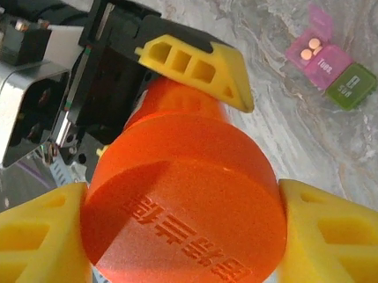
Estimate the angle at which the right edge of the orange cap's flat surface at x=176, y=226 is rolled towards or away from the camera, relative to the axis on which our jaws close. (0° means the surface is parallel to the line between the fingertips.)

towards by 2°

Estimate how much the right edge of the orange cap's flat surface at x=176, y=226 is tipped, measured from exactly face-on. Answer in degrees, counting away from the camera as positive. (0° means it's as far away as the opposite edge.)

-3

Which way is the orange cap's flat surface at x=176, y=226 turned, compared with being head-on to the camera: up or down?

down

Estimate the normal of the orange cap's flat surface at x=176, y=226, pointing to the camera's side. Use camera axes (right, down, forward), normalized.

[-0.01, 0.53, -0.85]

